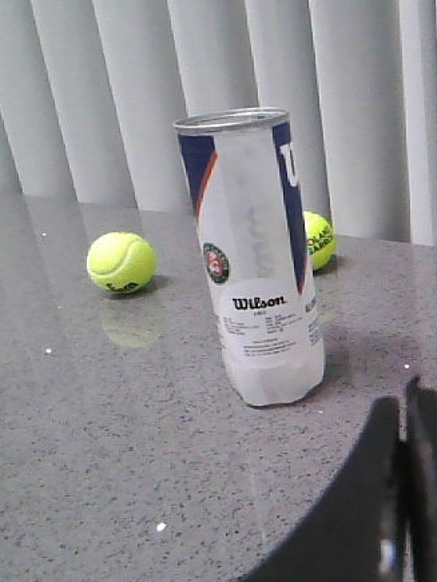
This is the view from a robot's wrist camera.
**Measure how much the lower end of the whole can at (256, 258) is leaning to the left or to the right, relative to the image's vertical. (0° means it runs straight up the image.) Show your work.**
Ends: lower (282, 404); upper (230, 110)
Result: 10° right

